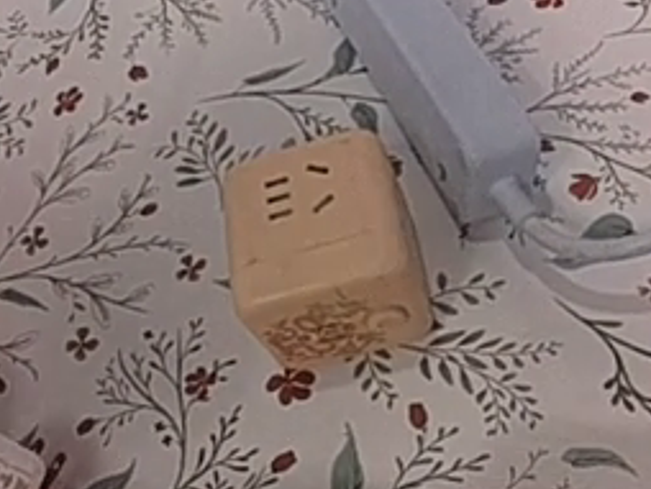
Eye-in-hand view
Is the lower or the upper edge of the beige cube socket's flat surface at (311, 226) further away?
Upper.

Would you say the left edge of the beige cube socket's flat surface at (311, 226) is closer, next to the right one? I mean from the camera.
No.

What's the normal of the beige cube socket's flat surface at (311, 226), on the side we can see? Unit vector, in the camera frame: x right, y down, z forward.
x=-0.27, y=-0.47, z=-0.84

